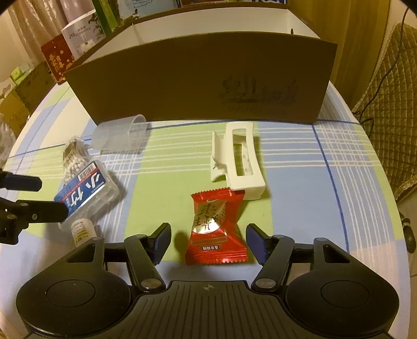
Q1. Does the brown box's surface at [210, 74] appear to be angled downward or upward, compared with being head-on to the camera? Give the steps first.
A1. Normal (right, down, forward): [-0.13, 0.85, -0.51]
Result: downward

